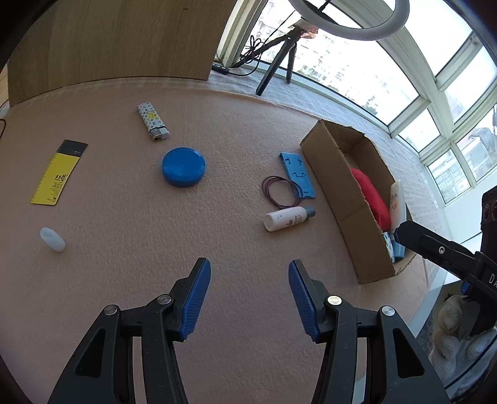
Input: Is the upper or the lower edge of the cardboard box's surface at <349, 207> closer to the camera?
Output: The upper edge
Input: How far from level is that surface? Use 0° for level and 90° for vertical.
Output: 86 deg
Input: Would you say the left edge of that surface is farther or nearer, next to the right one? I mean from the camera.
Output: Farther
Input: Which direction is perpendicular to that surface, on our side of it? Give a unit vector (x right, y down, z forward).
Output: x=-0.90, y=0.14, z=-0.41
